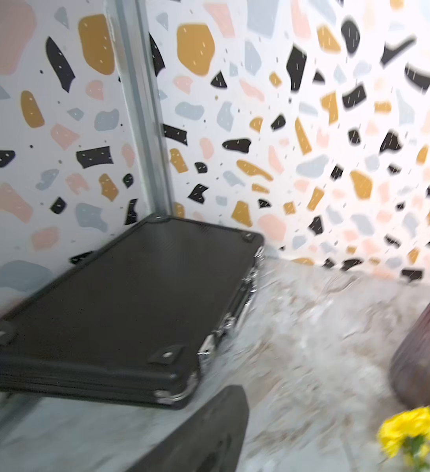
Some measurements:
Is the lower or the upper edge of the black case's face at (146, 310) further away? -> The upper edge.
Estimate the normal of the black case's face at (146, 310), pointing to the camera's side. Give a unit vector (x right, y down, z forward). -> (-0.03, -0.84, -0.54)
